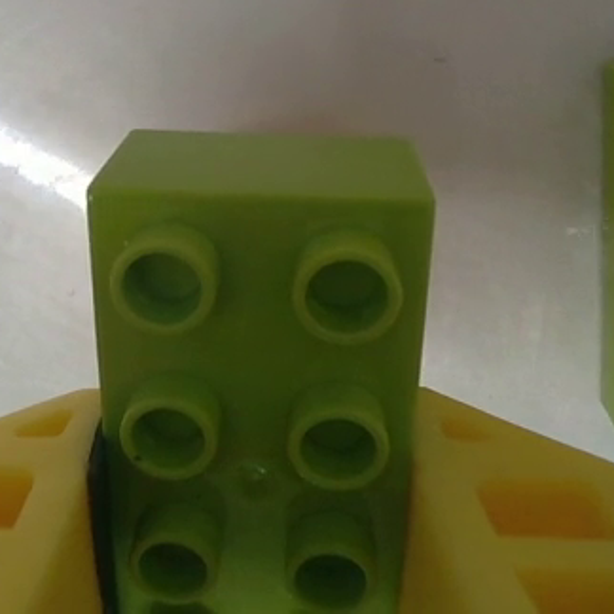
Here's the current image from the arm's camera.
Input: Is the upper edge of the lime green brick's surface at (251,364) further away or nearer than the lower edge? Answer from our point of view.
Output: Nearer
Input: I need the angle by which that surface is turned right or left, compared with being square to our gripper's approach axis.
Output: Left by 4 deg
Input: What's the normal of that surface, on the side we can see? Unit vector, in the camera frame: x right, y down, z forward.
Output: [0.01, 0.43, -0.90]
